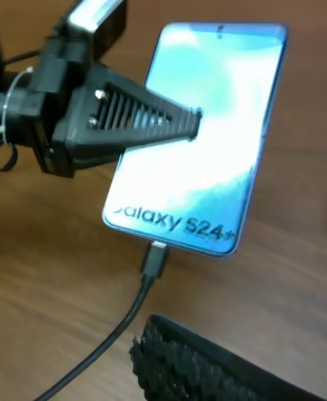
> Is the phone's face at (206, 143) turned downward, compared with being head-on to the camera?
No
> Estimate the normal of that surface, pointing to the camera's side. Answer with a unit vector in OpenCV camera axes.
[0.07, -0.29, -0.96]
